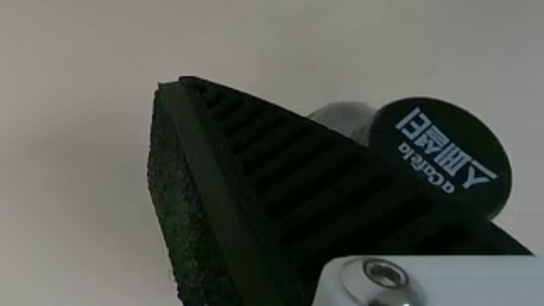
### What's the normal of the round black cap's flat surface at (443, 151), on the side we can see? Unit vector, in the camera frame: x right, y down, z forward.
(0.27, -0.32, -0.91)

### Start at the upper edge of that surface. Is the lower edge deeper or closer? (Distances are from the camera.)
closer

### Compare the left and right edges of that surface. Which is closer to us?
left

